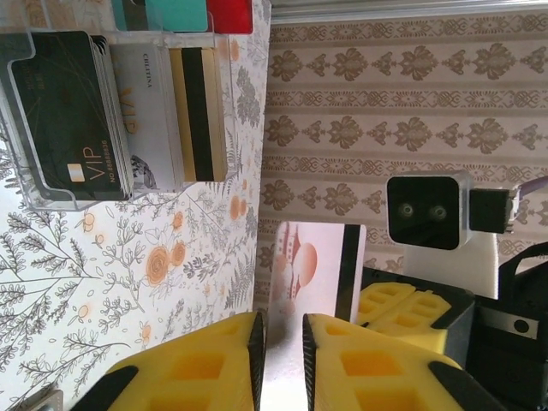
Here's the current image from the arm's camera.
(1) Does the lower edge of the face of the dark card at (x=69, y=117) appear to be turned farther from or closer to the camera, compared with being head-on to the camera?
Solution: Farther from the camera.
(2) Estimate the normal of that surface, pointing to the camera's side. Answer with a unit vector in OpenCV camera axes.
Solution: x=-0.03, y=0.39, z=-0.92
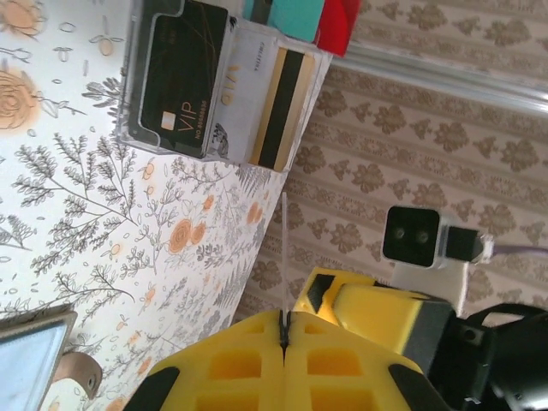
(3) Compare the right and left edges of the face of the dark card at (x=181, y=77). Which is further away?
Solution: The left edge.
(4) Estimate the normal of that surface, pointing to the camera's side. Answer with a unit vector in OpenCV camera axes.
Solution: x=-0.12, y=0.28, z=-0.95
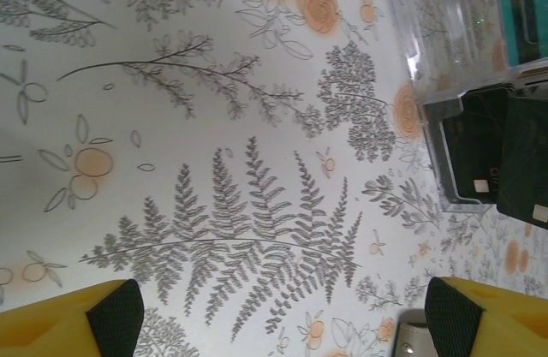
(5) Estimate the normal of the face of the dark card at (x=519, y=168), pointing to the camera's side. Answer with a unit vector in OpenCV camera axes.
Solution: x=-0.91, y=0.31, z=-0.28
